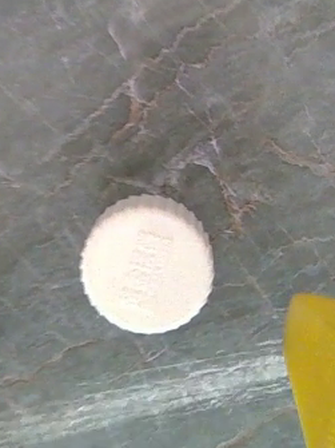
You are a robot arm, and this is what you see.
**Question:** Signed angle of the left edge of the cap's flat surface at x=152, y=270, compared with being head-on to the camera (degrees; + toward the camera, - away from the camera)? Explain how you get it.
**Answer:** Normal (right, down, forward): [-0.05, 0.30, -0.95]
Result: -5

